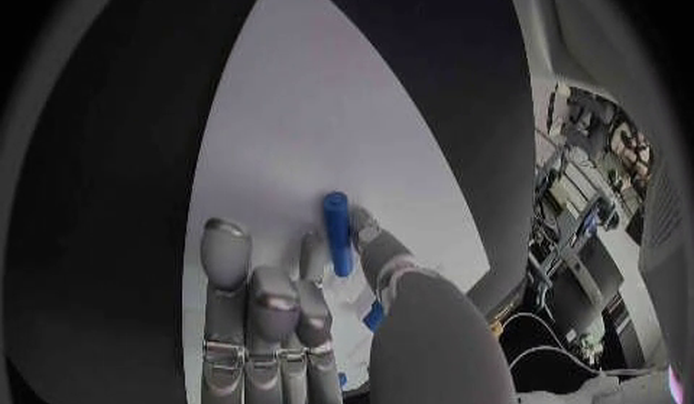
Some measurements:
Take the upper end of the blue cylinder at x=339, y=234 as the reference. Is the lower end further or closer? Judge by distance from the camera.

further

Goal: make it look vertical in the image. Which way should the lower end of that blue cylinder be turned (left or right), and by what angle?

turn it 8° left

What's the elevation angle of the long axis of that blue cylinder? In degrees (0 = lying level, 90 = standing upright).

3°

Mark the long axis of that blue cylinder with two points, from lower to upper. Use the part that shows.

x=344, y=276 and x=333, y=192

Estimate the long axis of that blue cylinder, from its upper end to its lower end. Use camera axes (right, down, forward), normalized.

x=0.10, y=0.84, z=0.53

